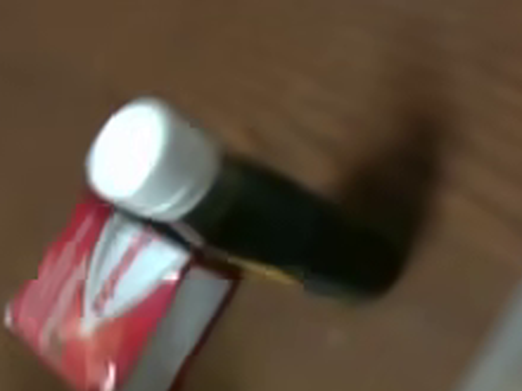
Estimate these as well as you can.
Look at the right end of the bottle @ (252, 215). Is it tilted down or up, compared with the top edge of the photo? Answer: Down
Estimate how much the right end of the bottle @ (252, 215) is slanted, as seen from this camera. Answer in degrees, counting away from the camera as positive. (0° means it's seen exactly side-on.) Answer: 37
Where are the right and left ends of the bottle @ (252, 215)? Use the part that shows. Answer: (393, 283) and (95, 139)
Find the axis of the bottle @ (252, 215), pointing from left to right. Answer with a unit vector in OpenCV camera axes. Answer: x=0.73, y=0.38, z=0.57
